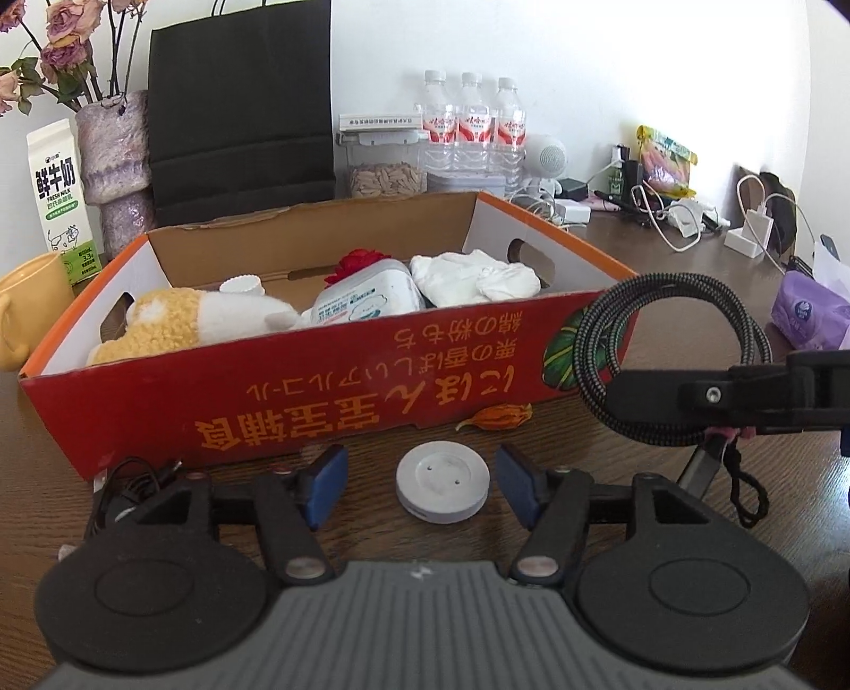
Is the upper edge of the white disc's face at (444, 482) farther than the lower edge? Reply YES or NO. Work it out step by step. Normal (right, down, forward): x=0.04, y=-0.78, z=-0.62
Result: YES
